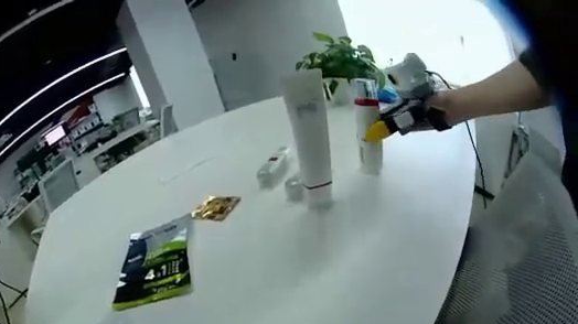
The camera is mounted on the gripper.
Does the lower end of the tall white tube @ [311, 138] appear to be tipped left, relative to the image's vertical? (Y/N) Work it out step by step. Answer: Ends: lower [319, 207]; upper [297, 70]
Result: N
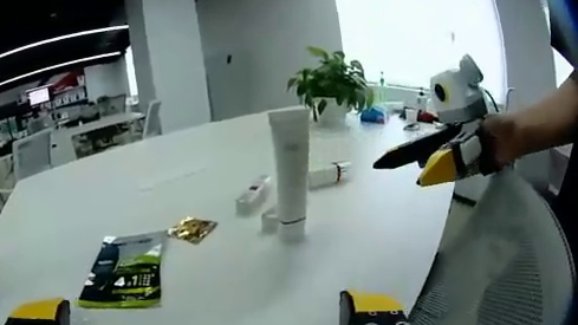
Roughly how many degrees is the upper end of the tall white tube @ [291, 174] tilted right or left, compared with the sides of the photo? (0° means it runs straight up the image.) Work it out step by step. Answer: Ends: upper [287, 108]; lower [290, 241]
Result: left by 1°
